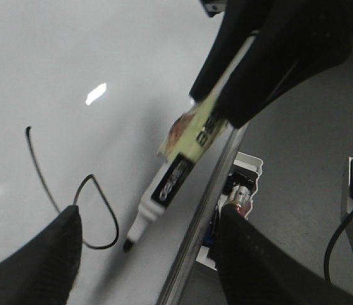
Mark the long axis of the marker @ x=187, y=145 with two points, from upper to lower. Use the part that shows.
x=250, y=33 and x=126, y=252

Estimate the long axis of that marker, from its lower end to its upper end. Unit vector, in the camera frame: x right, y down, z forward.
[0.48, -0.84, 0.26]

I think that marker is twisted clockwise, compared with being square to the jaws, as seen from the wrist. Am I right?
Yep.

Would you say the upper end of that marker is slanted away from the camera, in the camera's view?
Yep.

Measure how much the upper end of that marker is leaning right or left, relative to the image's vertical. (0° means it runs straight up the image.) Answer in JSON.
{"direction": "right", "degrees": 30}

